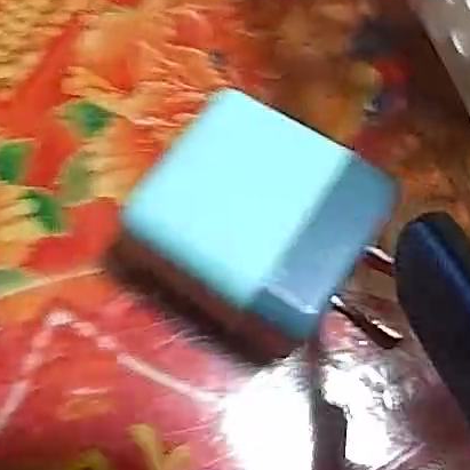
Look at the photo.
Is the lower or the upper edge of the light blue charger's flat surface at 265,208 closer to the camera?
Lower.

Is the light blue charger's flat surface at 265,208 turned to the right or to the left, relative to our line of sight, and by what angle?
Right by 7°.

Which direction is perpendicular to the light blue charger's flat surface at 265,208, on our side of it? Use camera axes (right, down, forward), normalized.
(0.08, -0.39, -0.92)

